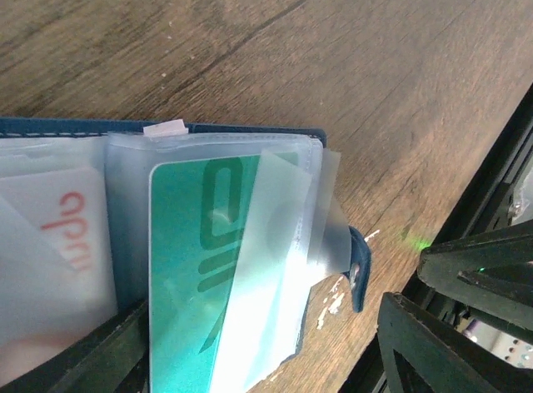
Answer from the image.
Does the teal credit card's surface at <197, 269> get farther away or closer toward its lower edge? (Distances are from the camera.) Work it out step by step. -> Normal (right, down, forward): [0.73, 0.27, -0.63]
Result: farther away
